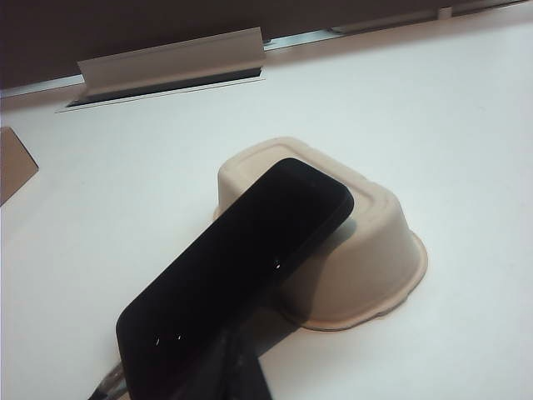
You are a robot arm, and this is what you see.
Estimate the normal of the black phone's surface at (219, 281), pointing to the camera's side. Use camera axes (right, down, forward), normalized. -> (-0.48, -0.61, -0.64)
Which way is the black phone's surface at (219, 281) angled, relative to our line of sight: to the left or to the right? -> left
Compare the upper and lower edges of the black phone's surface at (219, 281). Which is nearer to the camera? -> lower
